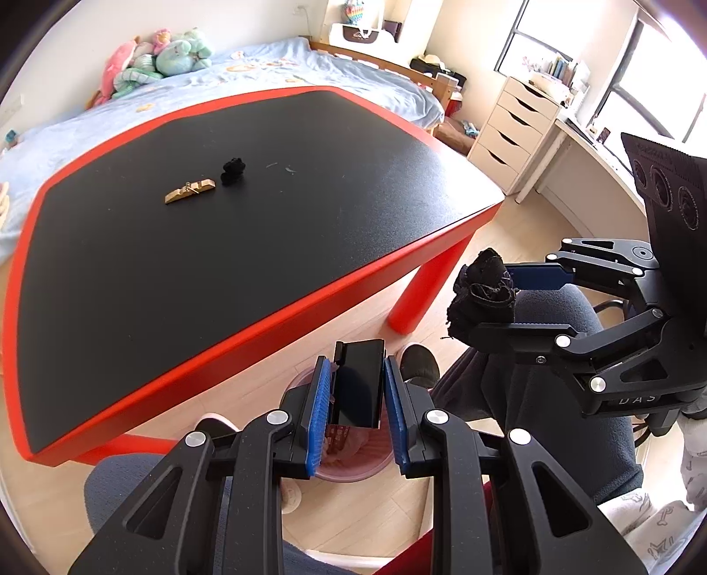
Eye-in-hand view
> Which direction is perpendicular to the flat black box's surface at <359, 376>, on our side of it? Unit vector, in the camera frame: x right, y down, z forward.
(-0.49, -0.48, -0.73)
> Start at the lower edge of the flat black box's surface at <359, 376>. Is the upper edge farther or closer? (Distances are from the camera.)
Farther
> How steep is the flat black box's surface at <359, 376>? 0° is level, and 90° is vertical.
40 deg
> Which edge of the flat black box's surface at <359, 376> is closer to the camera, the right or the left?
The right edge
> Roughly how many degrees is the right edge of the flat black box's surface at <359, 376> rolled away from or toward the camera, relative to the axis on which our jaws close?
30 deg toward the camera
